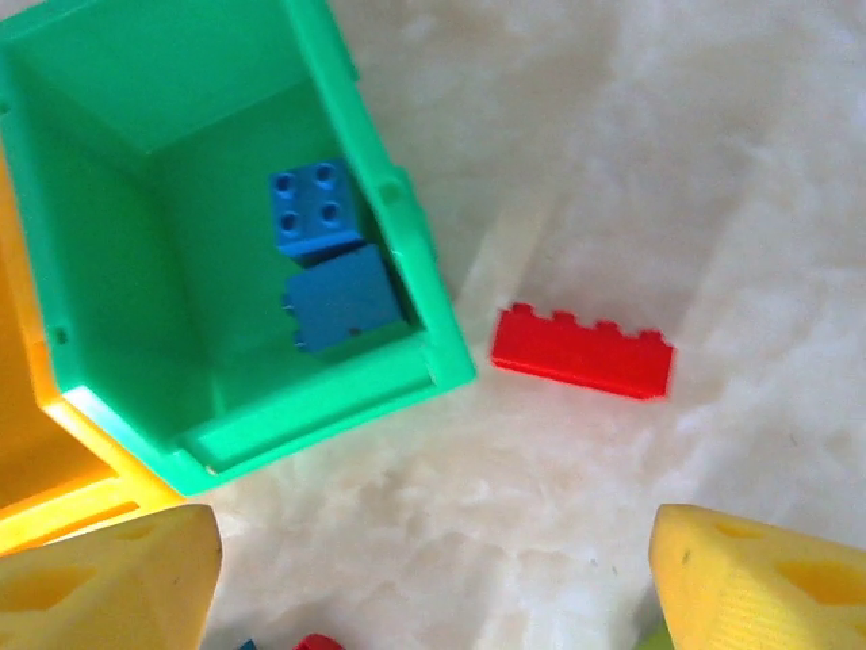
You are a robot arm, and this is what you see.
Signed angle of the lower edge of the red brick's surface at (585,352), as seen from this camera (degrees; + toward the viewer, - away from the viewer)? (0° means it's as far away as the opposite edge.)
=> 8
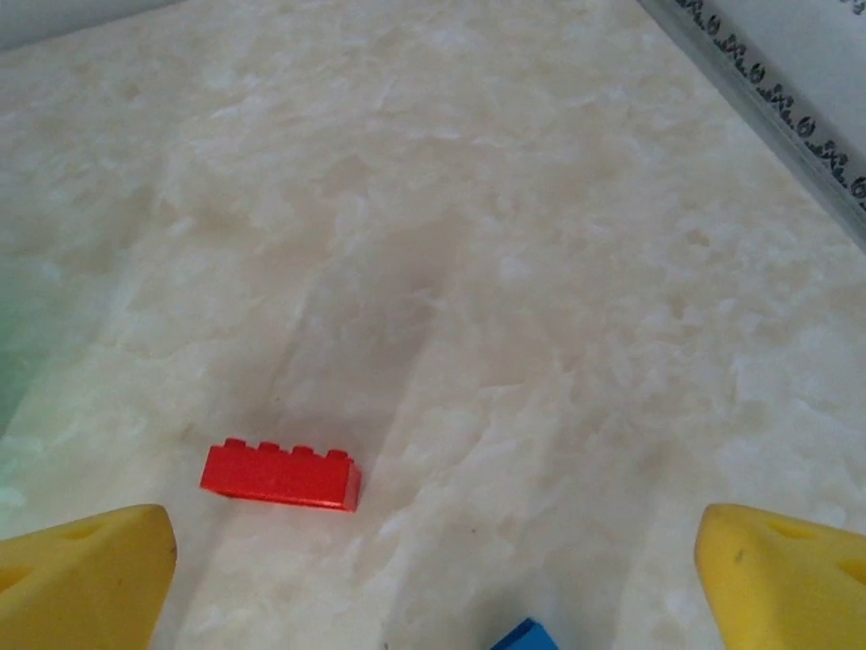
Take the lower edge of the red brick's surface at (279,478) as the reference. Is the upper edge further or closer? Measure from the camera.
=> Further.
